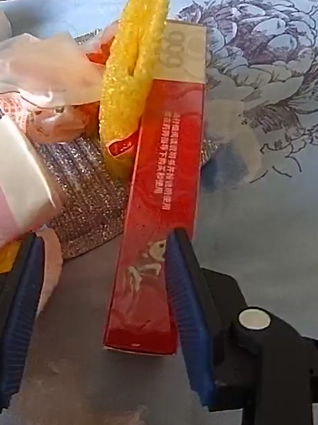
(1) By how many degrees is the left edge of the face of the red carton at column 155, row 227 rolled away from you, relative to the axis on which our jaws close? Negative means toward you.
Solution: 5
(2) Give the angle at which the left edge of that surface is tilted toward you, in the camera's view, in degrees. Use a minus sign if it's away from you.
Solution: 3
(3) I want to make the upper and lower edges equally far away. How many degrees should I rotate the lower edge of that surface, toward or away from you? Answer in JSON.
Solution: {"turn": "away", "degrees": 14}
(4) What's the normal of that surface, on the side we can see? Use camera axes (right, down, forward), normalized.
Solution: [0.05, -0.28, -0.96]
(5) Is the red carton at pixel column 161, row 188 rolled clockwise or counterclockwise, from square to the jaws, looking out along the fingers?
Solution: CW.
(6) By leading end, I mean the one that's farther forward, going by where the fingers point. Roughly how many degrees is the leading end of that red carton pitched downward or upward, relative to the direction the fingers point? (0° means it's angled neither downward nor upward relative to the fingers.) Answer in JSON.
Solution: {"direction": "up", "degrees": 49}
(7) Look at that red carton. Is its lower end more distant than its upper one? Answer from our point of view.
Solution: Nope.
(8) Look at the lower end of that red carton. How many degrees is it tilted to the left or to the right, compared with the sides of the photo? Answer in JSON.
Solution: {"direction": "left", "degrees": 11}
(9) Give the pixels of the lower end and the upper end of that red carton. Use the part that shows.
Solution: column 125, row 351 and column 189, row 23
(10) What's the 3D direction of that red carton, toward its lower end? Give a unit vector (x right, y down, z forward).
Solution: [-0.18, 0.94, -0.29]
